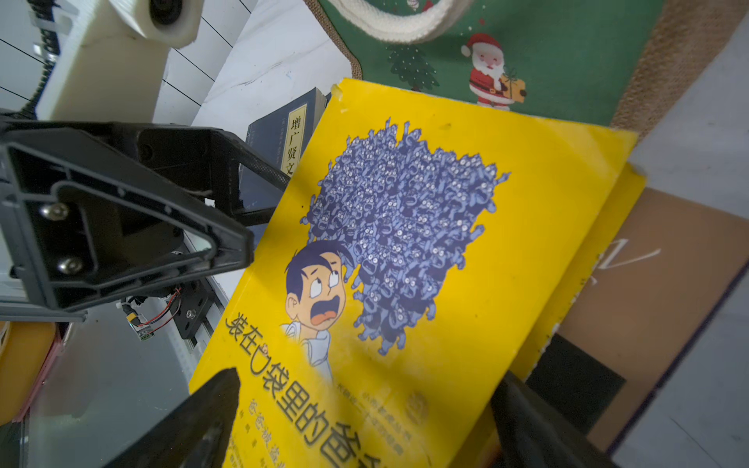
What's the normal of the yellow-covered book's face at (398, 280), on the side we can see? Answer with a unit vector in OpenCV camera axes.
(-0.48, -0.26, -0.84)

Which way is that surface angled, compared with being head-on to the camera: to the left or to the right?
to the left

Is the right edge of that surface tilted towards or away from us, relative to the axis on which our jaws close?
towards us

